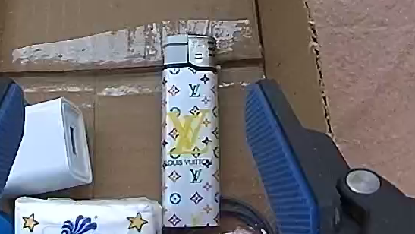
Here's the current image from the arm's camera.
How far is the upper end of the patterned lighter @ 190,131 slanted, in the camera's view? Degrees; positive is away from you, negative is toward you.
11
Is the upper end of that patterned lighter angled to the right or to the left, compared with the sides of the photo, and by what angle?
2 degrees left
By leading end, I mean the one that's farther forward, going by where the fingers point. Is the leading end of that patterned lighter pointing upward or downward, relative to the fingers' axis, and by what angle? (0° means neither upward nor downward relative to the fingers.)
45 degrees up
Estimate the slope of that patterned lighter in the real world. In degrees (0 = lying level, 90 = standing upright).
0 degrees
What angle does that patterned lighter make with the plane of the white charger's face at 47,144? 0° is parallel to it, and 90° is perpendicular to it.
3 degrees
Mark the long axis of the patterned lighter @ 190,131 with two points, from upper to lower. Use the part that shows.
185,34 and 192,227
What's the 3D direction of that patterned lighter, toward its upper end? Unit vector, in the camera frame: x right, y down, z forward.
[-0.06, -0.98, 0.21]
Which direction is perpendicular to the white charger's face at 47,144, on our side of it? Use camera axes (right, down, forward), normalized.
[-0.17, -0.26, -0.95]
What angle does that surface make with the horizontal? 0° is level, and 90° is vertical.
8 degrees
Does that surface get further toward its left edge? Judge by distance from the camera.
yes
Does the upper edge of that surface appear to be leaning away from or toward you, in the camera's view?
away
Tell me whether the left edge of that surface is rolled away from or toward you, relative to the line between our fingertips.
away
